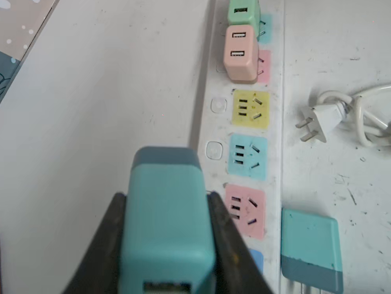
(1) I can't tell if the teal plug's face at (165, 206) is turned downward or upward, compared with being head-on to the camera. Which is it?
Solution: Up.
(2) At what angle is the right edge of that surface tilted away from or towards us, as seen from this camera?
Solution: Away by 1 degree.
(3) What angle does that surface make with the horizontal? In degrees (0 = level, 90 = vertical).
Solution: 47 degrees.
